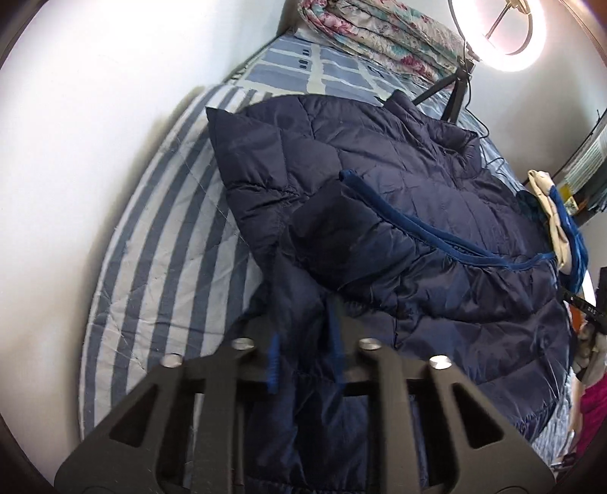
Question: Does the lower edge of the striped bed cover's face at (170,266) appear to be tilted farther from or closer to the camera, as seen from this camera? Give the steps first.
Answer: Normal (right, down, forward): [0.30, -0.48, -0.82]
Result: closer

